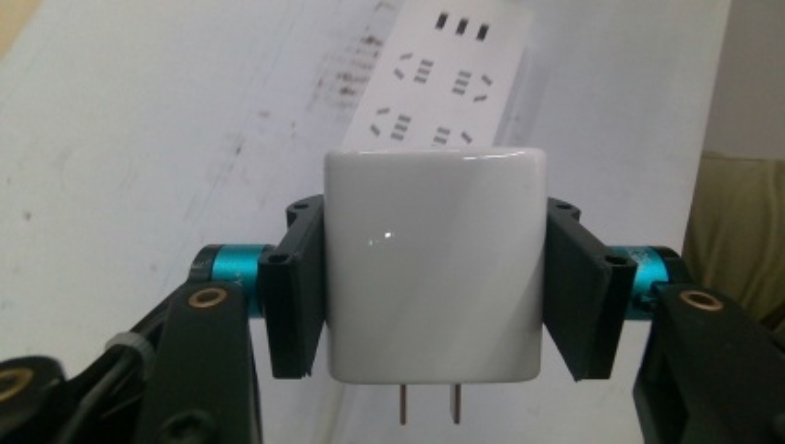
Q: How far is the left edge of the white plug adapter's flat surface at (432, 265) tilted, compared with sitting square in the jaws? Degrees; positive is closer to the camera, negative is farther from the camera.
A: 2
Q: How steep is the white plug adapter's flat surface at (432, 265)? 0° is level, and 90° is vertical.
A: 21°
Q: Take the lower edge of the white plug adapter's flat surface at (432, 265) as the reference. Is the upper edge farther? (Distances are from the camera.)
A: no
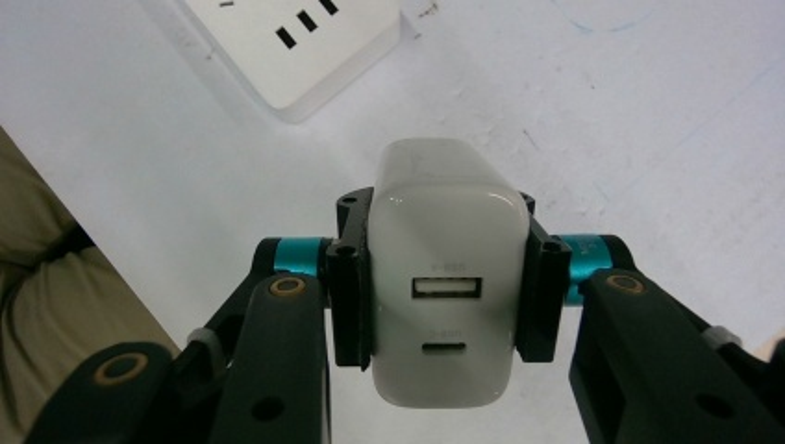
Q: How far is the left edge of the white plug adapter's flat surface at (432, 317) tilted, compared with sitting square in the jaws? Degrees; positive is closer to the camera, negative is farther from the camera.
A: -1
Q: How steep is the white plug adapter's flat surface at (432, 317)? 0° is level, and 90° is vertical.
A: 21°
